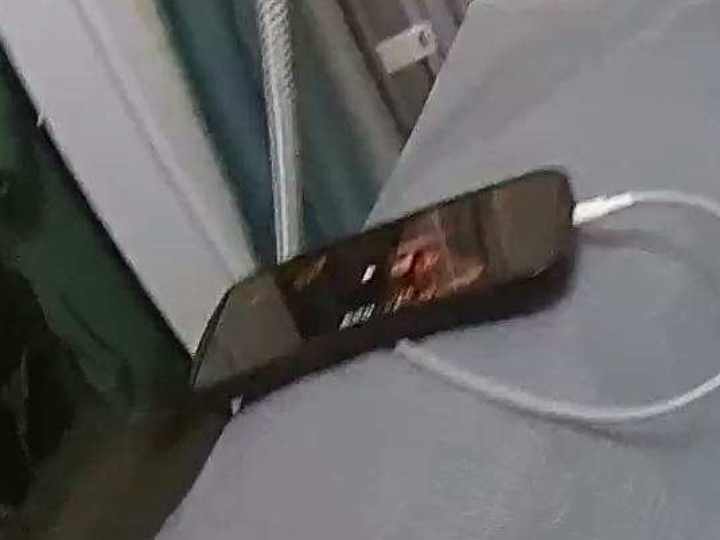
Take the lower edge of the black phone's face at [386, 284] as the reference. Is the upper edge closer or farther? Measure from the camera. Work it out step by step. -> Normal (right, down, forward): [-0.44, -0.77, -0.47]
Result: farther
